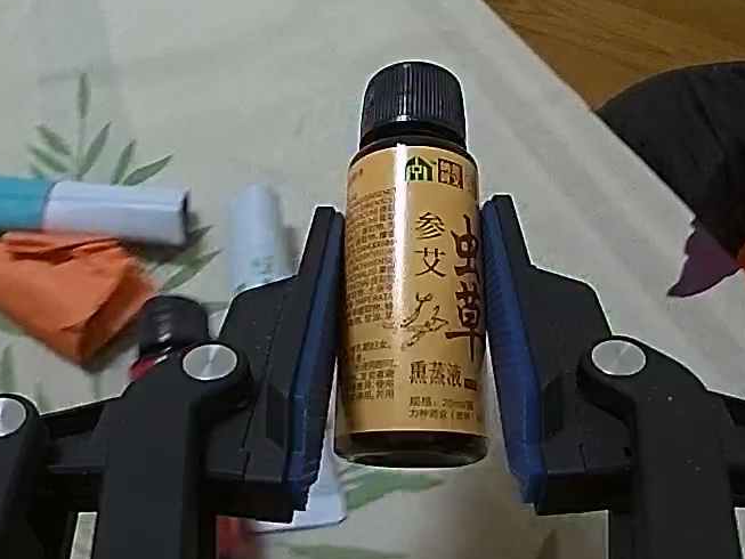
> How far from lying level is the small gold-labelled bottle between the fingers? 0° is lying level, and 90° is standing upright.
8 degrees
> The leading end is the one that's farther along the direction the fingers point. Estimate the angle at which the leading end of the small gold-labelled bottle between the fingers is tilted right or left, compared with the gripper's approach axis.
left by 1 degree
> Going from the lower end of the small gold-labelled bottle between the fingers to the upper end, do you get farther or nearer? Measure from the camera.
farther
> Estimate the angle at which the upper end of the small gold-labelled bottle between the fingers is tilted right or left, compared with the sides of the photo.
left by 1 degree
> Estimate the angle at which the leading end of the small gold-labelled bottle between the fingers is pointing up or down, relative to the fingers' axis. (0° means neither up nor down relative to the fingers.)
up by 33 degrees
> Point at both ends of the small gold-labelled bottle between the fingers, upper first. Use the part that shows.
(407, 62) and (416, 467)
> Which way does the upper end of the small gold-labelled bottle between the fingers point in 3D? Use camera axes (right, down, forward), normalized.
(0.01, -0.91, 0.40)
